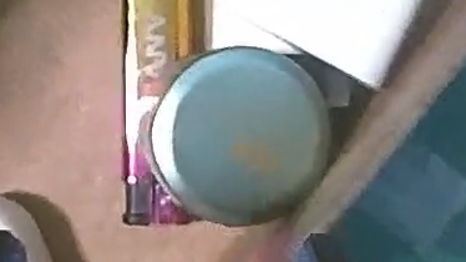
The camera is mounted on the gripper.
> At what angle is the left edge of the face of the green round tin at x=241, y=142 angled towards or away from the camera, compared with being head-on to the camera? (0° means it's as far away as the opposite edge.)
Towards the camera by 5 deg.
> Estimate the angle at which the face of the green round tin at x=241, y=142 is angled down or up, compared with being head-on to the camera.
Down by 4 deg.
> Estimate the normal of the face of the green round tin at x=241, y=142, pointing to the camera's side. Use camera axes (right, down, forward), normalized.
x=0.08, y=0.06, z=-1.00
